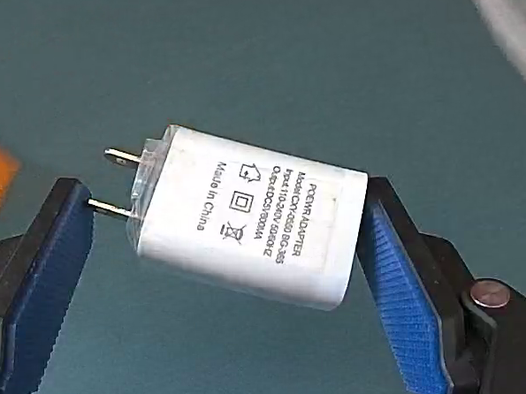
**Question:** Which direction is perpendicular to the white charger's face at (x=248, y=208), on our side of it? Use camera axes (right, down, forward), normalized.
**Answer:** [0.07, -0.31, -0.95]

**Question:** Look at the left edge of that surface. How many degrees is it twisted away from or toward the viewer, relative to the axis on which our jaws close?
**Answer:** 0°

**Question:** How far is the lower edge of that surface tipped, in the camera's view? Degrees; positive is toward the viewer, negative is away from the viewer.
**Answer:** 17

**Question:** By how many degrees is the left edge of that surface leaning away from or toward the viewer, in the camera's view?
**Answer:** 3° toward

